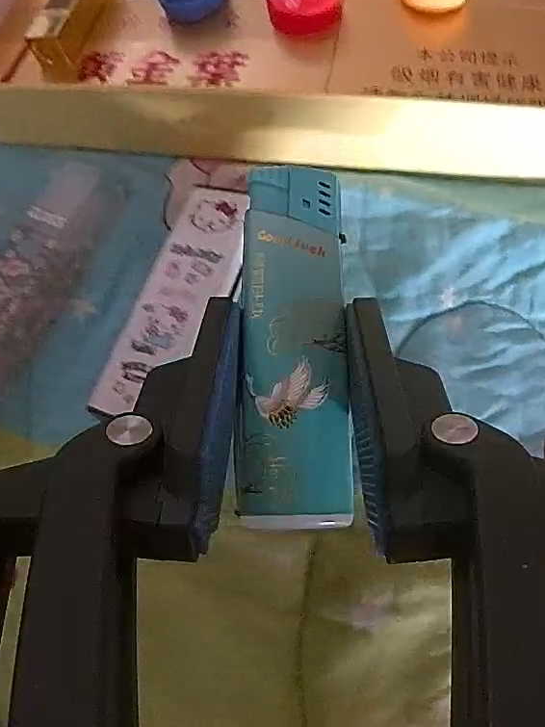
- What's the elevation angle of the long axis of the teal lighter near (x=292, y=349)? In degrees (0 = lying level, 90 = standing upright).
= 4 degrees
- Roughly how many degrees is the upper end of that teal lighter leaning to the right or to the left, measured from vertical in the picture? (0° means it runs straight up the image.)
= 2 degrees to the right
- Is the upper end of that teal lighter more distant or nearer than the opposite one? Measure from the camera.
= more distant
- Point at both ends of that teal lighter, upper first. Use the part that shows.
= (x=297, y=167) and (x=287, y=530)
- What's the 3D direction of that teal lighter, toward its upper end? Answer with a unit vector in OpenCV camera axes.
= x=0.04, y=-0.95, z=0.30
